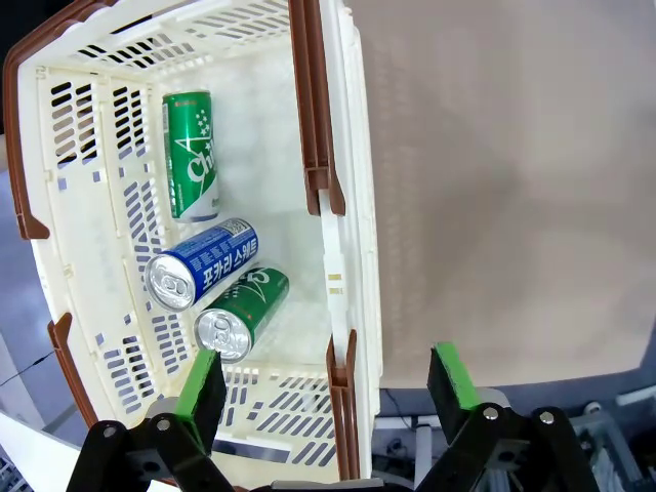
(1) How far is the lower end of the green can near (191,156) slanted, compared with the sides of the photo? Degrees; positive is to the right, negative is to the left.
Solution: 5
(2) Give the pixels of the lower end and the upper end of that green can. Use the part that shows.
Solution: (197,221) and (187,91)
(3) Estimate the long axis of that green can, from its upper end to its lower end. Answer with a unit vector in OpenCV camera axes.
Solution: [0.05, 0.97, 0.25]
